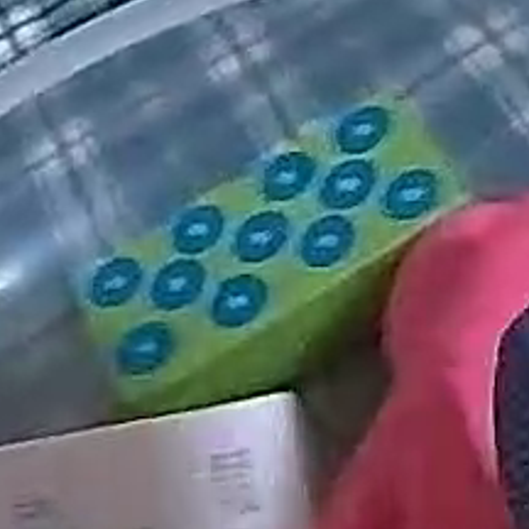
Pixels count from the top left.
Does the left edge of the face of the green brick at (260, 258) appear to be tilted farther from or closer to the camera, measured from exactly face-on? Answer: Farther.
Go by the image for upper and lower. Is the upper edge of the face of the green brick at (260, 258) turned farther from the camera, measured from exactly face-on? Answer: Yes.
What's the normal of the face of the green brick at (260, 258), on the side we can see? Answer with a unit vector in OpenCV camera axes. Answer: (-0.37, -0.56, -0.74)
